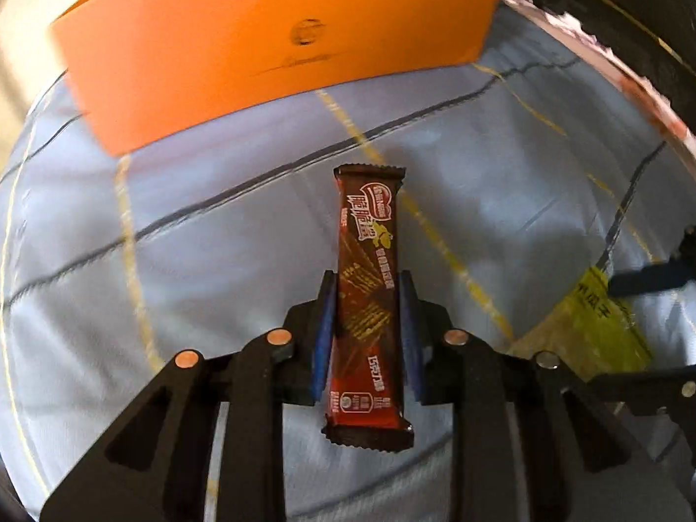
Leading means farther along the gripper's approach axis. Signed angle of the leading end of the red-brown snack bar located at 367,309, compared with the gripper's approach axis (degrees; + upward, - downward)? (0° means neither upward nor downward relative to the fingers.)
39
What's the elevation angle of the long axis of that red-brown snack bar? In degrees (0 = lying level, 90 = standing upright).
2°.
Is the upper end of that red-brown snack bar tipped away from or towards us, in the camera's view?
Away.
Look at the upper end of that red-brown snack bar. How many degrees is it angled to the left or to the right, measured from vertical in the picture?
Right by 1°.
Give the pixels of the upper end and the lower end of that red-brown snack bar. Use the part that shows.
369,164 and 364,451
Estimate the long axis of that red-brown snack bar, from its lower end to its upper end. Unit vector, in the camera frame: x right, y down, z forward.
(0.05, -0.91, 0.42)
